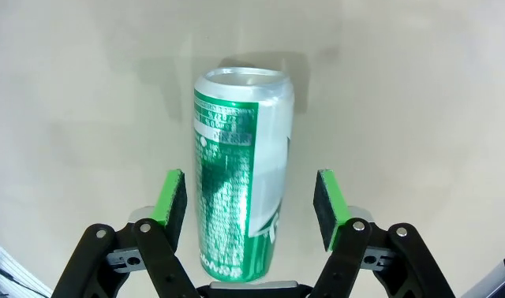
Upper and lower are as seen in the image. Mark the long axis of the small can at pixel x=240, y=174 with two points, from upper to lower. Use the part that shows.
x=243, y=67 and x=237, y=281

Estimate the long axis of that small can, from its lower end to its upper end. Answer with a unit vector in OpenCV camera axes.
(0.04, -0.89, -0.45)

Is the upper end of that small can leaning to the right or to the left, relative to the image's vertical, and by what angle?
2 degrees right.

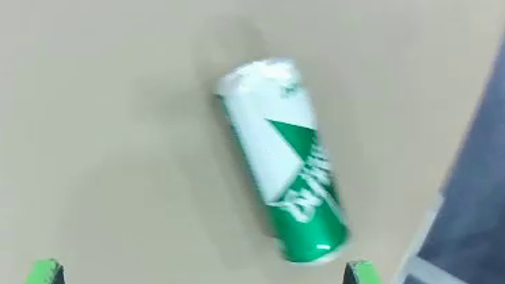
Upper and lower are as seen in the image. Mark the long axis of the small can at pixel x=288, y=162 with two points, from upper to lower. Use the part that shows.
x=249, y=63 and x=324, y=261

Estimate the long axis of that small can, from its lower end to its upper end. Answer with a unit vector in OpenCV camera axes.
(-0.36, -0.91, -0.18)

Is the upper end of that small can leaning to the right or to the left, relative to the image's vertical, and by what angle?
21 degrees left.

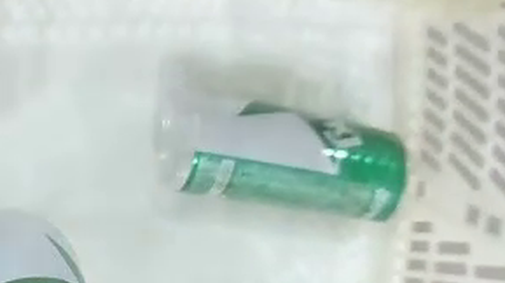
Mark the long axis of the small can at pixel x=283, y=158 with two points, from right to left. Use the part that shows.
x=406, y=182 and x=159, y=137

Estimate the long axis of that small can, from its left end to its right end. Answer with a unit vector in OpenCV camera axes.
(0.92, 0.15, 0.36)

